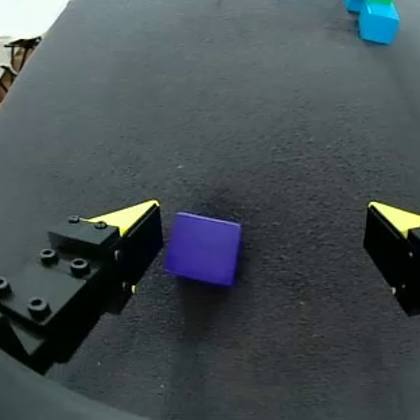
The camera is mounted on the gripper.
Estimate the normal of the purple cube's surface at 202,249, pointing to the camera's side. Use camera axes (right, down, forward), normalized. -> x=-0.08, y=-0.25, z=-0.96
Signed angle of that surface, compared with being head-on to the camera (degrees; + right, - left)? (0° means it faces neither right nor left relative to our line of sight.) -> -6
